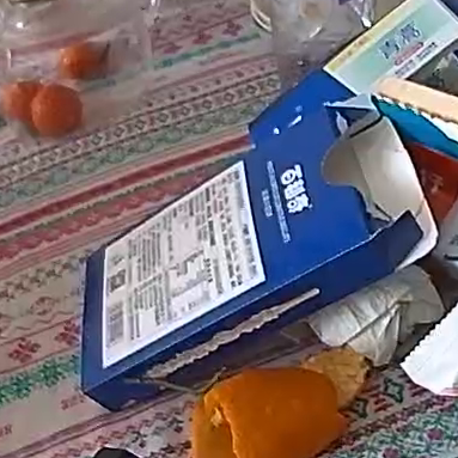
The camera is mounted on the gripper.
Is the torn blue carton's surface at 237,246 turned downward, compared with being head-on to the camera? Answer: nope
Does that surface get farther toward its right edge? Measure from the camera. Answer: nope
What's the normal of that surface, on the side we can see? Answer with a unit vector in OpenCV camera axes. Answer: x=-0.54, y=-0.55, z=-0.64
